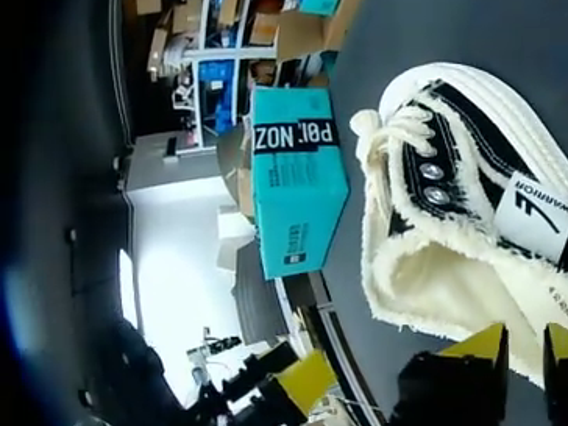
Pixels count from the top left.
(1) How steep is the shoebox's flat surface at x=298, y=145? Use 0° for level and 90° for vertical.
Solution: 89 deg
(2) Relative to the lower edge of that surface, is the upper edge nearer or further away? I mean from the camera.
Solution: further away
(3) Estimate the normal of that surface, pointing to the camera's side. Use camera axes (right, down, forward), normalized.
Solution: x=0.06, y=-0.47, z=-0.88
